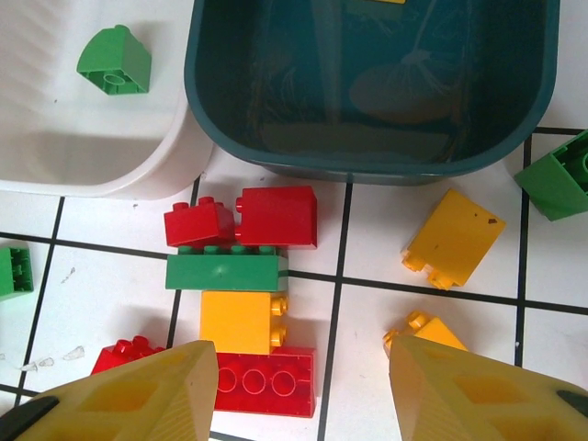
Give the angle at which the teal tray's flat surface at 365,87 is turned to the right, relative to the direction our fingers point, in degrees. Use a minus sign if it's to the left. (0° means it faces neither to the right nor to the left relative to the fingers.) -9
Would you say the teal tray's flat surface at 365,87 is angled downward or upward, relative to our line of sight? Up
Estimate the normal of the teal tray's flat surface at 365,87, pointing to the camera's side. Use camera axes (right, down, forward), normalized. x=-0.14, y=-0.16, z=-0.98
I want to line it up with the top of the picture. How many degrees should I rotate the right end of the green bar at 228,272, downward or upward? Turn it 1 deg up
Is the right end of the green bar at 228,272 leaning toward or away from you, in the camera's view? Toward
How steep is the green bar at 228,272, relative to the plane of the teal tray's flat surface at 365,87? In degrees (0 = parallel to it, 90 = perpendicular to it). 1 deg
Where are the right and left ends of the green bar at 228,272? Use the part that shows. 287,273 and 166,271
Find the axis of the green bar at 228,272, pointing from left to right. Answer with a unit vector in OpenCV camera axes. x=0.99, y=-0.01, z=-0.17
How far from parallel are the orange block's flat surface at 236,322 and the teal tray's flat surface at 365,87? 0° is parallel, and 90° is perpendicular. 1 deg
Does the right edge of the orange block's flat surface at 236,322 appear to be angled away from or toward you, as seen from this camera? Toward
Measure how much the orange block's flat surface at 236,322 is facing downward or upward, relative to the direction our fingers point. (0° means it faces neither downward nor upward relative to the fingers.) 35 deg up
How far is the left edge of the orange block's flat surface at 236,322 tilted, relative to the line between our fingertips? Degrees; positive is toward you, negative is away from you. -8
